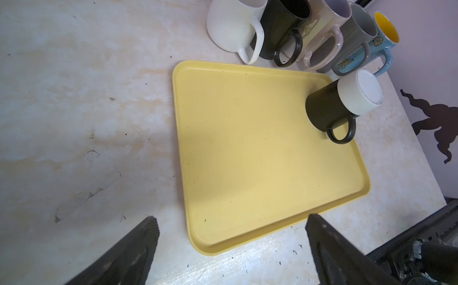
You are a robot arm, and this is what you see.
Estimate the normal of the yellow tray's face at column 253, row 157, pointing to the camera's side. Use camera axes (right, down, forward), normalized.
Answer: x=0.34, y=-0.26, z=-0.90
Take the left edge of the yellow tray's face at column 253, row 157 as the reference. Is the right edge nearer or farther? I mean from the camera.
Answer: farther
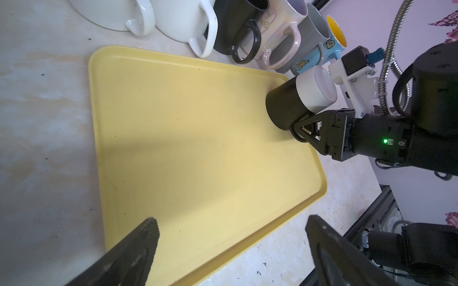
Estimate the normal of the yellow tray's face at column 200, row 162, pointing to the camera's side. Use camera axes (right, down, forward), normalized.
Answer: x=0.51, y=-0.27, z=-0.82
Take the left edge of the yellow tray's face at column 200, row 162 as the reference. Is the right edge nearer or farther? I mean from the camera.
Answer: farther
